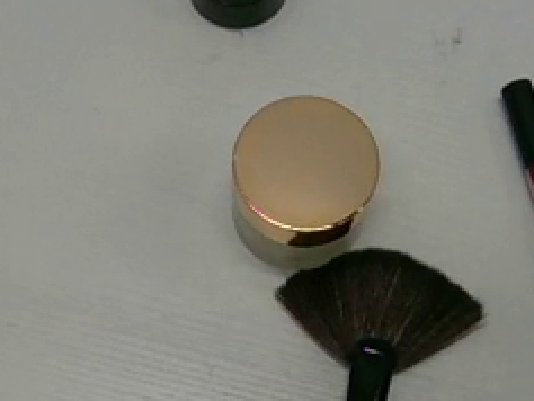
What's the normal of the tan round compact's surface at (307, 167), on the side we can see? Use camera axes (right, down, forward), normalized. x=0.03, y=-0.36, z=-0.93
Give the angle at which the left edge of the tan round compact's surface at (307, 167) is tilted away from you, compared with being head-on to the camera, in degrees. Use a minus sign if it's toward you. -4
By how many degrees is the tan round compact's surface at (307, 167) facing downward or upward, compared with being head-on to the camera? up by 23 degrees
